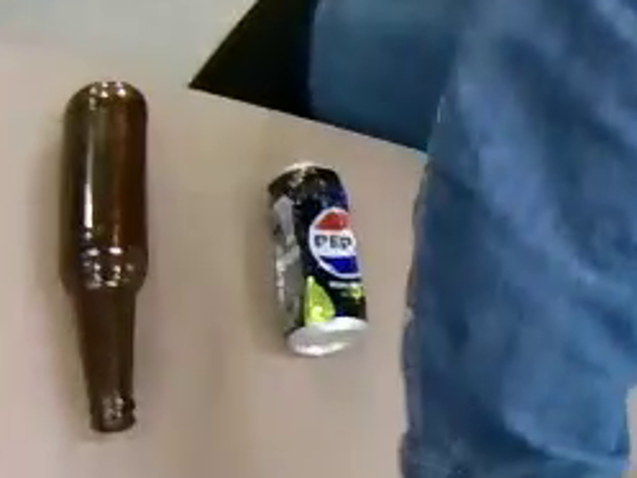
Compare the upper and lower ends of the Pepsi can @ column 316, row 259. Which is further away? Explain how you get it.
Ends: upper column 302, row 163; lower column 332, row 354
Axis, lower to upper (right, down, forward): x=-0.16, y=-0.91, z=0.39
Result: upper

